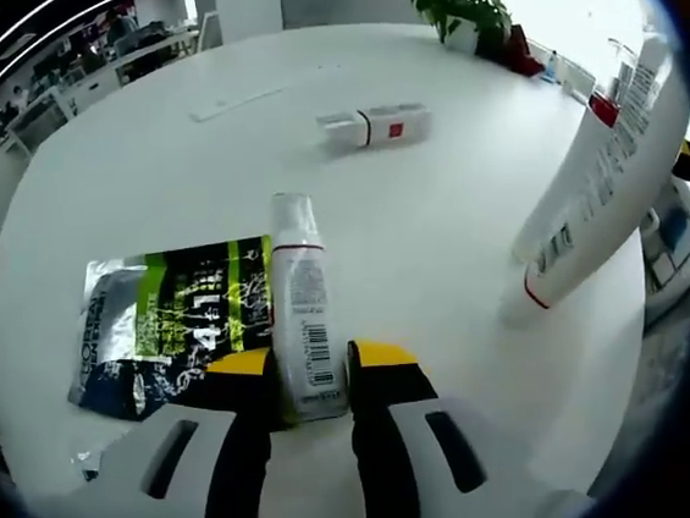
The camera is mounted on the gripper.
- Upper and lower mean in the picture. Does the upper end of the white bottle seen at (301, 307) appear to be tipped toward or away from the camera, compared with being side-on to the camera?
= Away from the camera
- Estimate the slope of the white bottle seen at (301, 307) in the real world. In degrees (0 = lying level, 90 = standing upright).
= 1°
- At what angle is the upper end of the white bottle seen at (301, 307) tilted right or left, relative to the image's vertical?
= Left by 7°
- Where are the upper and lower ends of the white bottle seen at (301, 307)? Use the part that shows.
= (289, 193) and (315, 419)
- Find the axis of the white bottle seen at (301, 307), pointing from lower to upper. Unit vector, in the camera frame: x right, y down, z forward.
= (-0.20, -0.85, 0.49)
